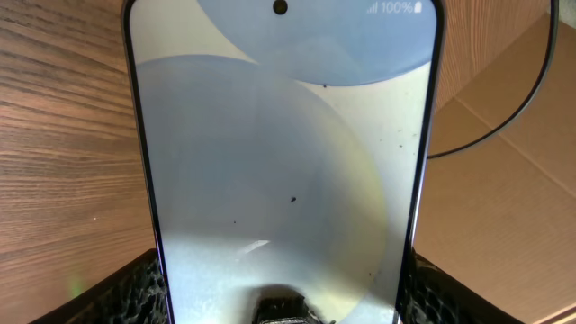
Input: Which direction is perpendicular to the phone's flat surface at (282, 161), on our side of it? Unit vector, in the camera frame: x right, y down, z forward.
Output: (-0.05, 0.33, -0.94)
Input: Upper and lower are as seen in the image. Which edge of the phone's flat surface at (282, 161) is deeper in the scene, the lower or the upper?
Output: Lower
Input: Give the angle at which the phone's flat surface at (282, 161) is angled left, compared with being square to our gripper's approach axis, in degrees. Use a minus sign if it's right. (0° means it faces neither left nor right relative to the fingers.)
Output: 3
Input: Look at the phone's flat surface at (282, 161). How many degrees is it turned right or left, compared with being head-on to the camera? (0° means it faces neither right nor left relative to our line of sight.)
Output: Left by 4 deg
